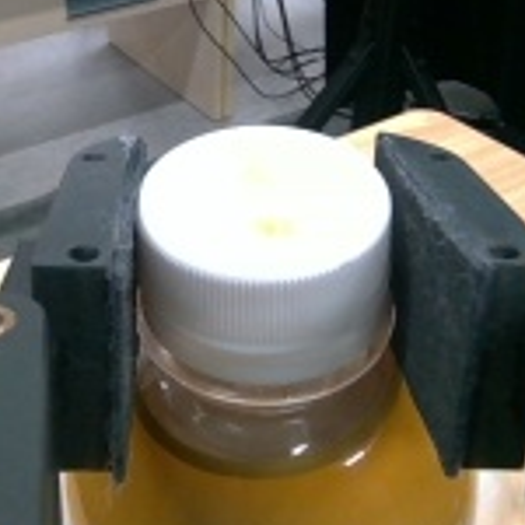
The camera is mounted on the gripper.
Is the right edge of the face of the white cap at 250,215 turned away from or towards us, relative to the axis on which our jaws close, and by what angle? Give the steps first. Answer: Normal (right, down, forward): x=0.05, y=-0.74, z=-0.67
Line between the fingertips: x=0.99, y=0.00, z=0.11
Result: towards us by 1°
